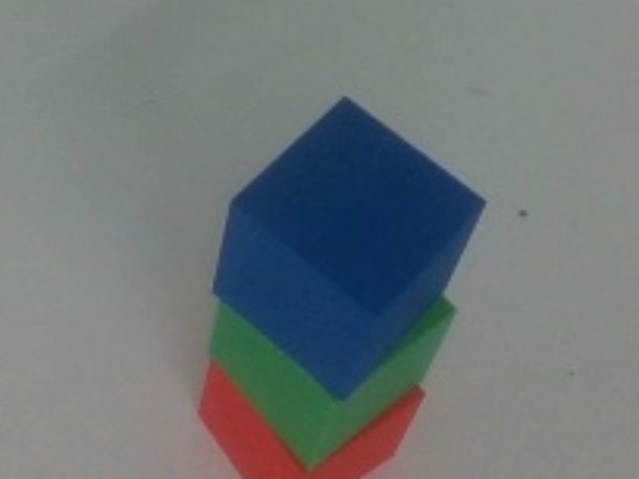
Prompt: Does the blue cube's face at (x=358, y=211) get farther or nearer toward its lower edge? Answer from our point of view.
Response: Nearer

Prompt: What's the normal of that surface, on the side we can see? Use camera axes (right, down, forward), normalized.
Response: [0.10, -0.50, -0.86]

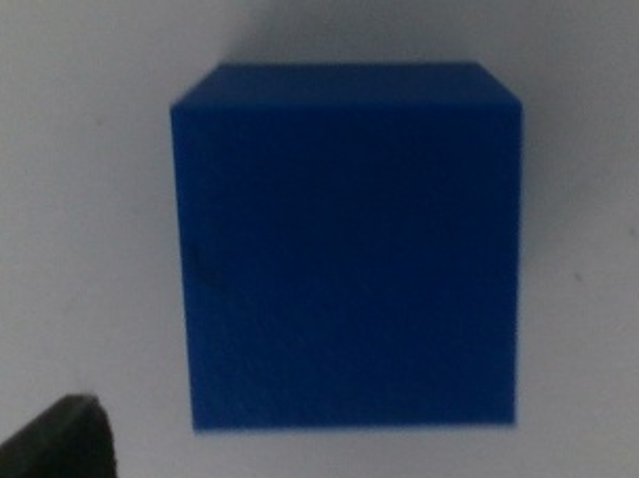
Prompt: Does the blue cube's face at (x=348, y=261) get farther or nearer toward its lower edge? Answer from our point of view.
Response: Farther

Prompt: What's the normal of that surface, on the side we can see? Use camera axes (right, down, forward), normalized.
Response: [-0.04, 0.23, -0.97]

